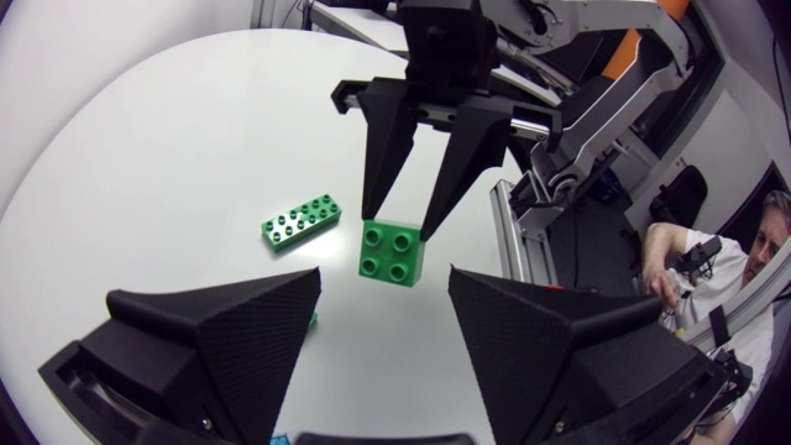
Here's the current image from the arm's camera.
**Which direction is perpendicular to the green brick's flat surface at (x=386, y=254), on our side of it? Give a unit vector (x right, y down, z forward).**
(-0.22, 0.14, -0.97)

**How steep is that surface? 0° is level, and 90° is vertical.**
54°.

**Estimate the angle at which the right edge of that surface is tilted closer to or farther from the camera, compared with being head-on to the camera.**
15° closer.

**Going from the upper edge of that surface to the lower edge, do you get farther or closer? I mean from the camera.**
Farther.

